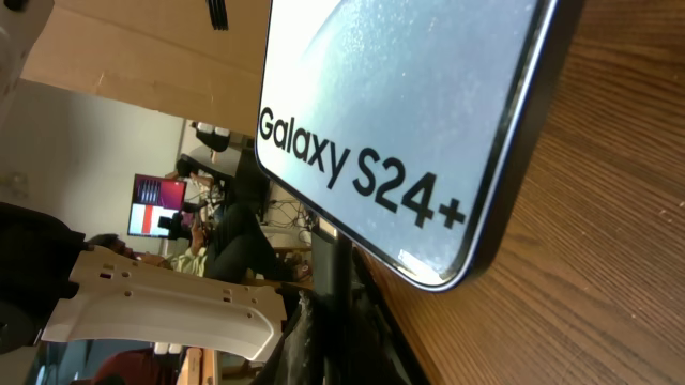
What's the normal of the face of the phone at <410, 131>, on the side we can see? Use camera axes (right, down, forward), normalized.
(-0.77, 0.03, -0.64)
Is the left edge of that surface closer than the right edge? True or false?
False.
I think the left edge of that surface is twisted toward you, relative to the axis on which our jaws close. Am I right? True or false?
False.
